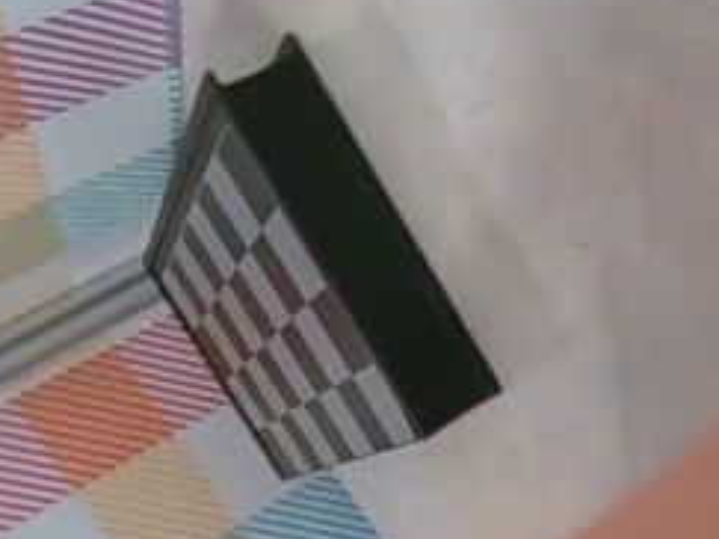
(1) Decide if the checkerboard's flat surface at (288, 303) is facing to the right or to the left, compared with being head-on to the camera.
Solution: to the left
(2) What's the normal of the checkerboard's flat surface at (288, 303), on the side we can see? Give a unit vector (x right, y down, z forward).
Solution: [-0.82, 0.47, -0.32]
